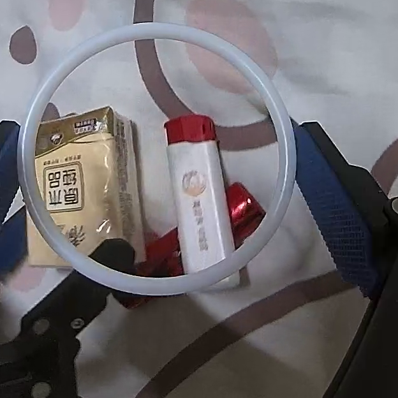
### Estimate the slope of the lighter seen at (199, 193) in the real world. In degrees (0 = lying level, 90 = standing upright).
10 degrees

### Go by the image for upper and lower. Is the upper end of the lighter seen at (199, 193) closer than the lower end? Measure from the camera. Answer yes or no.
no

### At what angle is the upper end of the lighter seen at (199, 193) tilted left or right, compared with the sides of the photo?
8 degrees left

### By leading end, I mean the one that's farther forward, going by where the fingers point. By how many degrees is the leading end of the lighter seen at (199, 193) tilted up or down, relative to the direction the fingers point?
38 degrees up

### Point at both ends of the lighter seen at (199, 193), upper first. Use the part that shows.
(188, 113) and (210, 271)

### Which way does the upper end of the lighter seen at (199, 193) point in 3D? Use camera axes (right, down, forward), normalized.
x=-0.13, y=-0.97, z=0.18

